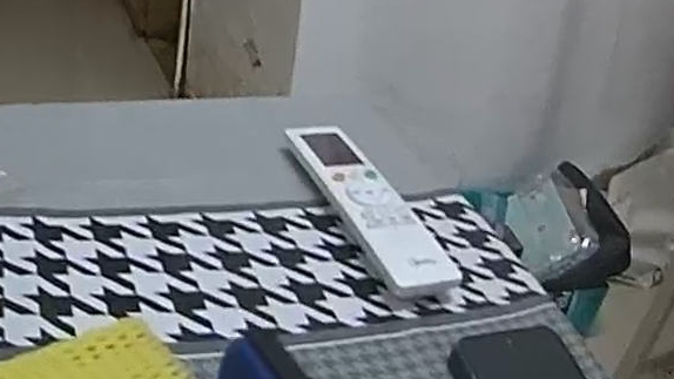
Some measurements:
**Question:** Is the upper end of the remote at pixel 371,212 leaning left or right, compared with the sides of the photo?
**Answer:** left

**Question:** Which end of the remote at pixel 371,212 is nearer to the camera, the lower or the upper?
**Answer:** lower

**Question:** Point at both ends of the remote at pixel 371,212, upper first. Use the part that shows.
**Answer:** 296,119 and 441,308

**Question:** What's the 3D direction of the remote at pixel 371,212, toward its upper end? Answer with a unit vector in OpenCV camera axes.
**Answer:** [-0.42, -0.52, 0.74]

